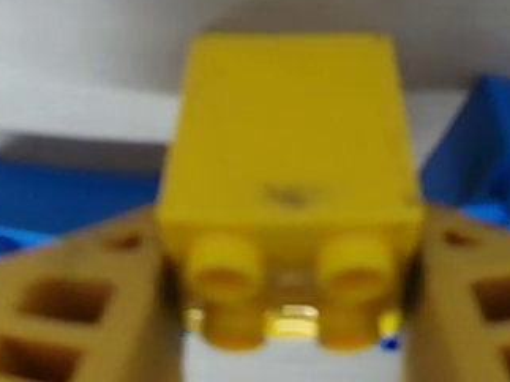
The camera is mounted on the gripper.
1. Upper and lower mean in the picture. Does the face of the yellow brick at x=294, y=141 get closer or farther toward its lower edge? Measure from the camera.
Closer.
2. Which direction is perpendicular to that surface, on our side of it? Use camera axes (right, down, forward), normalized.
x=-0.03, y=-0.66, z=-0.75
